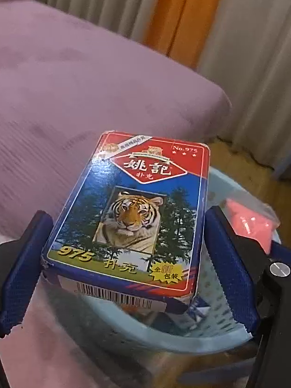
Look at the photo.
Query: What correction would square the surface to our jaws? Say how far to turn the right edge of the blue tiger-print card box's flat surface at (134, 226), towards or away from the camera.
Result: Turn it towards the camera by 1°
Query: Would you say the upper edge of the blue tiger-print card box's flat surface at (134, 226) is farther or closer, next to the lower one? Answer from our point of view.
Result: Farther
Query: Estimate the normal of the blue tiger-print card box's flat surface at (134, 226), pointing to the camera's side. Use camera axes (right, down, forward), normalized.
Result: [0.07, -0.61, -0.79]
